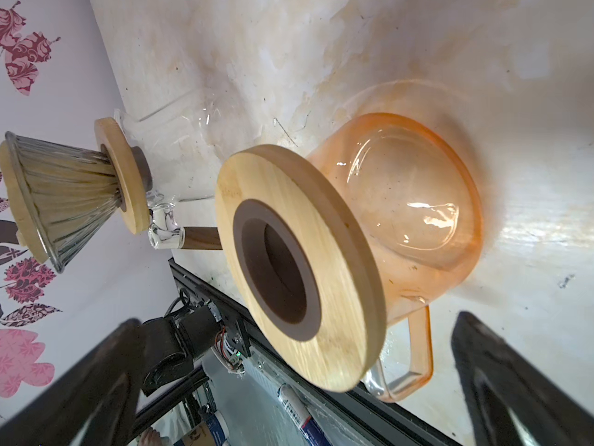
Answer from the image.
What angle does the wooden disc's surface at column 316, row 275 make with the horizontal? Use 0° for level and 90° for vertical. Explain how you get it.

Normal (right, down, forward): (-0.75, 0.40, -0.52)
Up: (-0.75, 0.39, -0.53)
Result: 0°

